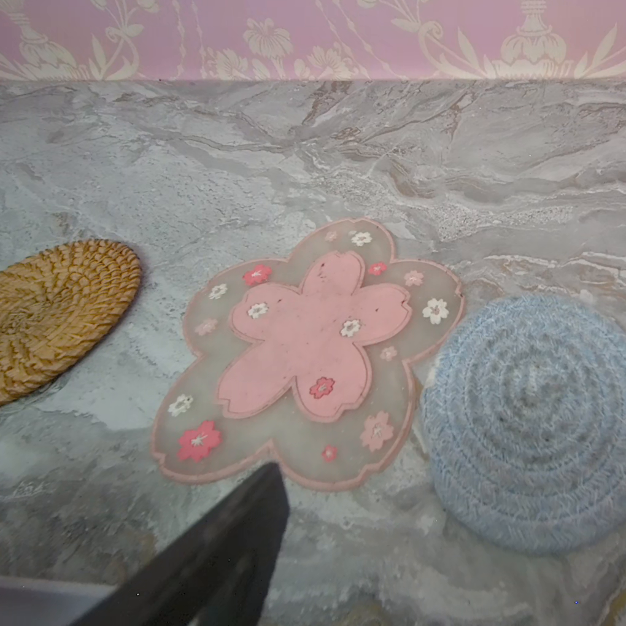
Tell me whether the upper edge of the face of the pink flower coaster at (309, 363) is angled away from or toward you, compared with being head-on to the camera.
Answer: Away
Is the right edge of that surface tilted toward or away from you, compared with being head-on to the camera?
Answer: Toward
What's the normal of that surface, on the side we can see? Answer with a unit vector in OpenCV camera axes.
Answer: x=-0.34, y=-0.59, z=-0.74
